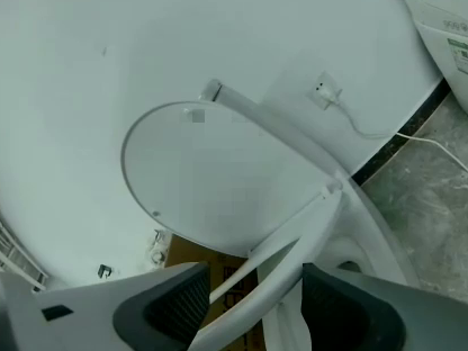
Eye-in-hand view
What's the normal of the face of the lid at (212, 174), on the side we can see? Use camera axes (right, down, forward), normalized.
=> [-0.11, 0.57, -0.81]
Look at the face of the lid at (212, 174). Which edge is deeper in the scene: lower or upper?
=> lower
